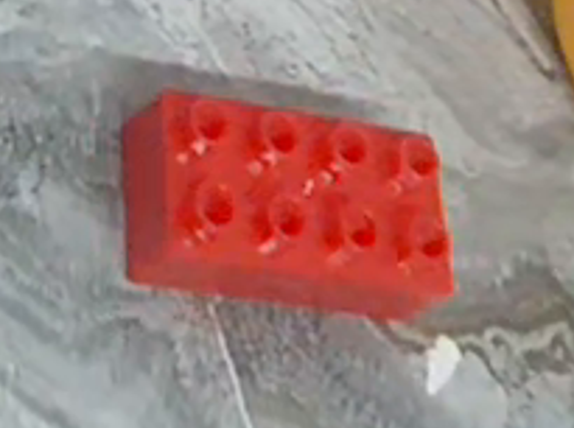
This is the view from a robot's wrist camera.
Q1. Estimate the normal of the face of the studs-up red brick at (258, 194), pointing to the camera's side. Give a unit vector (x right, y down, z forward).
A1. x=0.50, y=-0.26, z=-0.82

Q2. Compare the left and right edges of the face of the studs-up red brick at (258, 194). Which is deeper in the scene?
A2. the right edge

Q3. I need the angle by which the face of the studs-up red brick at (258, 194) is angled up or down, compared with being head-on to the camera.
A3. up by 18°

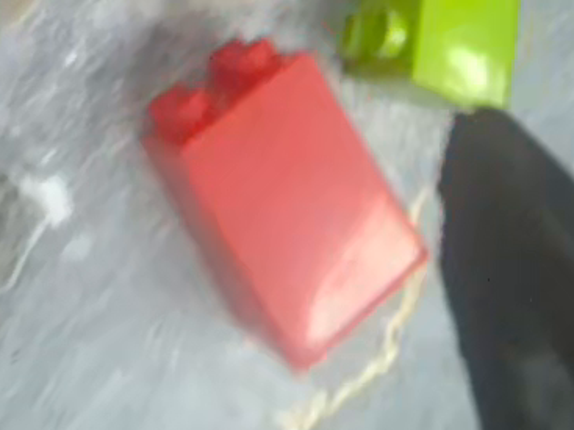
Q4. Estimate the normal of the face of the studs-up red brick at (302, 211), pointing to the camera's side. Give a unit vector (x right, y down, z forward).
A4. x=0.31, y=0.12, z=-0.94

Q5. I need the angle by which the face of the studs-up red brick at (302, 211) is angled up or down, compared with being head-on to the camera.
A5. down by 7°

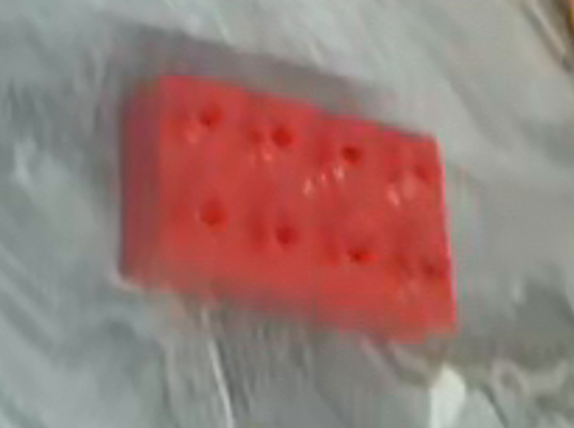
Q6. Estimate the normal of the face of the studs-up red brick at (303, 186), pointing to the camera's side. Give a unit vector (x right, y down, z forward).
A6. x=0.49, y=-0.16, z=-0.85

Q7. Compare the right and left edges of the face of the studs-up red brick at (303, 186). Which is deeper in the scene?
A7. the right edge

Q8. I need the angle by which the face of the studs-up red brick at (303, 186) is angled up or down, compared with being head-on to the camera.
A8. up by 12°

